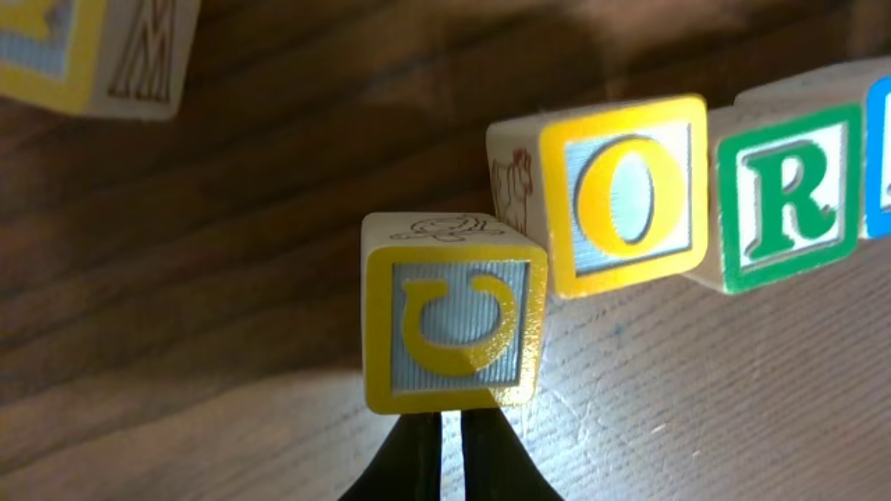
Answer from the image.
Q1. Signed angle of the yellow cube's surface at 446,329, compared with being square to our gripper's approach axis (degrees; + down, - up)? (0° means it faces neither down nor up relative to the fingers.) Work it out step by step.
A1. Normal (right, down, forward): [0.14, 0.23, -0.96]
Fingers: [0.01, -0.44, 0.90]
Result: -13

